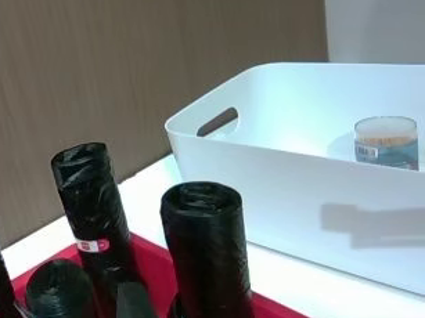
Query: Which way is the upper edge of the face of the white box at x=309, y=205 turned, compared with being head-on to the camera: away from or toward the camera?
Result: toward
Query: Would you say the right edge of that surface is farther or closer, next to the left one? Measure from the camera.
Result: closer
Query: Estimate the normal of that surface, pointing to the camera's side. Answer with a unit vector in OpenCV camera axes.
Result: (-0.56, 0.51, -0.66)
